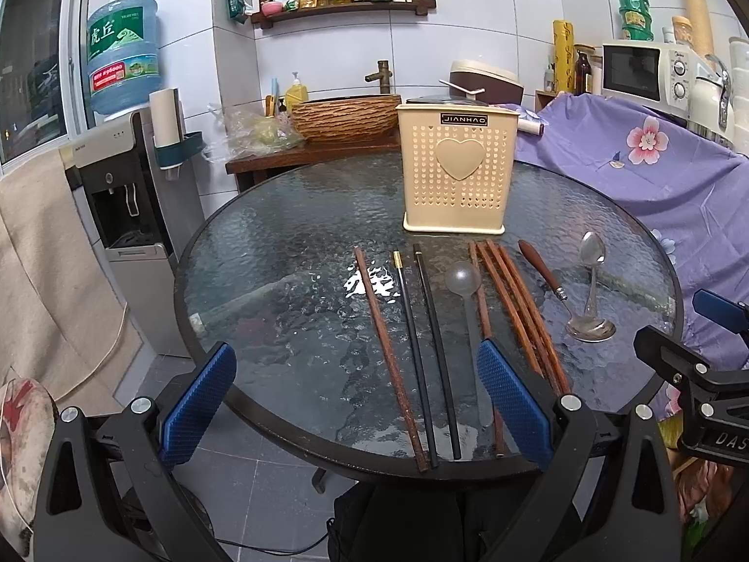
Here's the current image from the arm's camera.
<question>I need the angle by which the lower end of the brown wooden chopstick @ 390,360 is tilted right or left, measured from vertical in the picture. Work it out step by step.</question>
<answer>Ends: lower 425,471; upper 355,247
Result: 17° right</answer>
